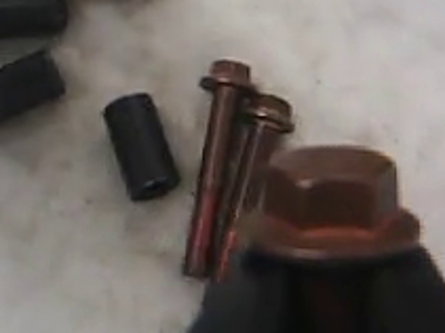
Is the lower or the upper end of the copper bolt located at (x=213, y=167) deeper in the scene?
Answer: upper
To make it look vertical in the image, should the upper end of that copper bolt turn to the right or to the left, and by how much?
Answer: turn it left by 10 degrees
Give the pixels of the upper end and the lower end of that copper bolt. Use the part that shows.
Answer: (x=232, y=61) and (x=194, y=277)
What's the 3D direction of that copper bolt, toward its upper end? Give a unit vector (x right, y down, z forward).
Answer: x=0.16, y=-0.97, z=0.15
